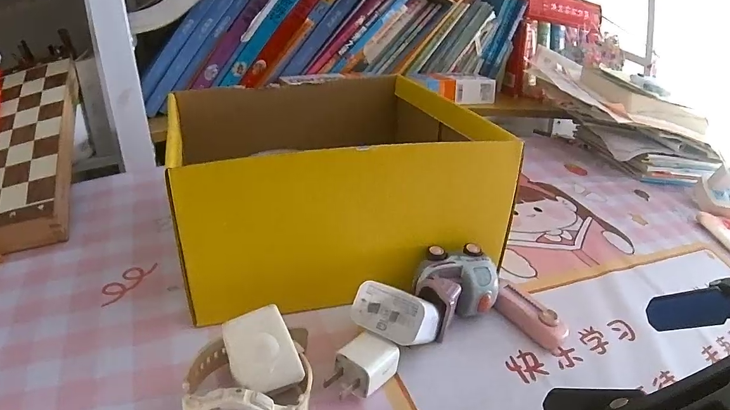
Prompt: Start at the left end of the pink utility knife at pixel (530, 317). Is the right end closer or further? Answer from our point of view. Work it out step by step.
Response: Ends: right (564, 344); left (495, 290)
Axis, left to right (right, down, forward): (0.61, 0.37, -0.71)
Result: closer

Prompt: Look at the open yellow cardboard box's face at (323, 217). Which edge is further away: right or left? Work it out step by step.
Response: Normal (right, down, forward): (0.34, 0.45, -0.83)
Result: right

